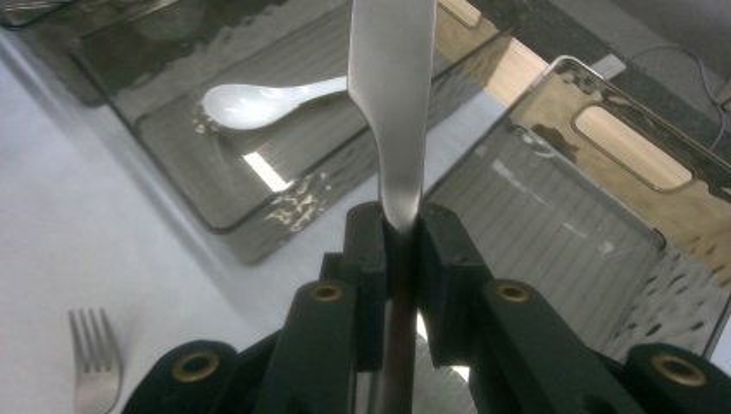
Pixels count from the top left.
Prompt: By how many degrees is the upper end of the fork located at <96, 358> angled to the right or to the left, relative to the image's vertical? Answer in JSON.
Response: {"direction": "left", "degrees": 8}

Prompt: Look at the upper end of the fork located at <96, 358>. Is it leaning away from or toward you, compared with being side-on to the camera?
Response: away

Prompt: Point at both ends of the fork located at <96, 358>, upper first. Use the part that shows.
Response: <88, 306> and <104, 413>

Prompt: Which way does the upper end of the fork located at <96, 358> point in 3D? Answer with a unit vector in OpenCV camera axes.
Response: (-0.38, -0.87, 0.32)

